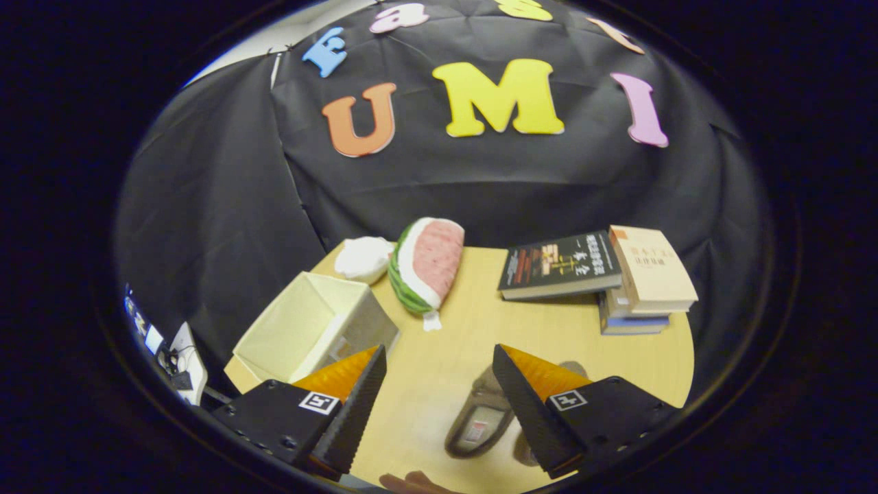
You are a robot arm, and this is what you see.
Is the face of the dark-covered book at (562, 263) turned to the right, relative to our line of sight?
No

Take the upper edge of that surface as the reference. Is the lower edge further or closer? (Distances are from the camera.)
Closer

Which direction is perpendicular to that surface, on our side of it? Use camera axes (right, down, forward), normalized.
(-0.49, -0.76, -0.41)

